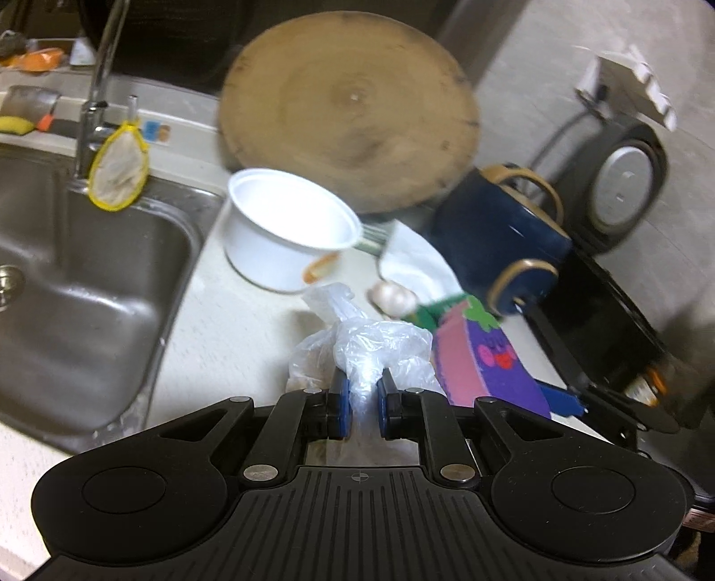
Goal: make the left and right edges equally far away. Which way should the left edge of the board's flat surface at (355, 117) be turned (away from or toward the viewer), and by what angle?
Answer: Turn it away from the viewer by 7°.
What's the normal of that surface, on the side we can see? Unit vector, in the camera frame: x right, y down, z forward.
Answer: x=0.13, y=0.37, z=-0.92
